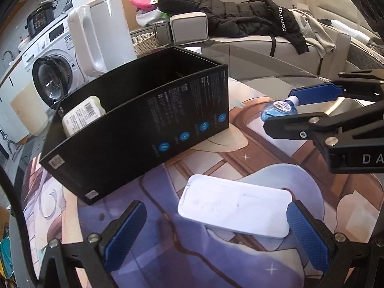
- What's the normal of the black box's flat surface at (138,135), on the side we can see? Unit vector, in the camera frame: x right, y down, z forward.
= [0.48, 0.58, -0.66]
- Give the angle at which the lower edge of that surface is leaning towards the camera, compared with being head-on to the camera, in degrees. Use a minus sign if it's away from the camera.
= -34
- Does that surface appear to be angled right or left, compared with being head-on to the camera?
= Right.
